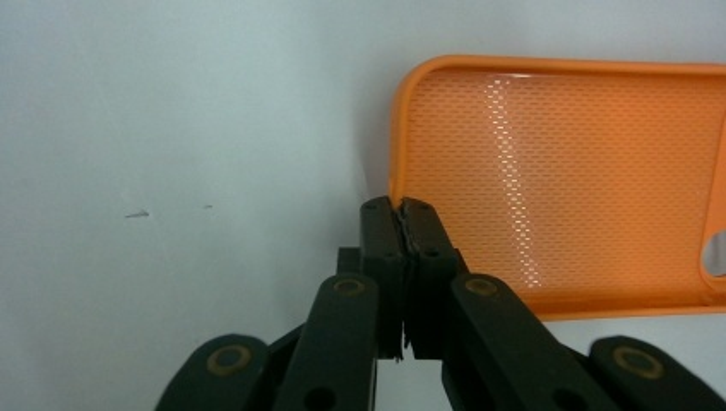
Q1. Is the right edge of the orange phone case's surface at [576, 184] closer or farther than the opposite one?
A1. farther

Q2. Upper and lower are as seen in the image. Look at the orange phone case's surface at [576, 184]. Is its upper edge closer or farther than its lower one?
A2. closer

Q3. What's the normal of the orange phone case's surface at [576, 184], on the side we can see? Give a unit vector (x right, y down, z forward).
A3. x=0.12, y=0.27, z=-0.96

